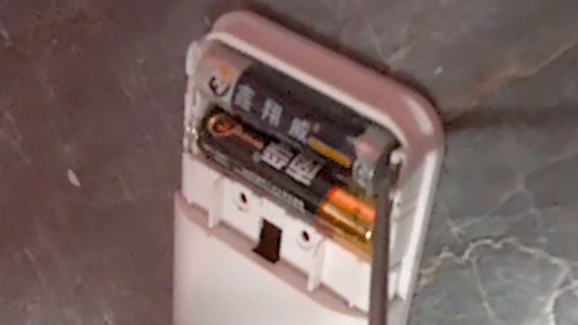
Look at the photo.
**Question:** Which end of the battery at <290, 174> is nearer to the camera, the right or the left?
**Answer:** Right

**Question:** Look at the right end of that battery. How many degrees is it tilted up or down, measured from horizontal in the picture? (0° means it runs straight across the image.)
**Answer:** 32 deg down

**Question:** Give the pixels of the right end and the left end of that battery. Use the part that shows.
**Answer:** <377, 229> and <201, 119>

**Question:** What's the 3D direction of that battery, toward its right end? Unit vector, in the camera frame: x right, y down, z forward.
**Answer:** [0.75, 0.43, -0.51]

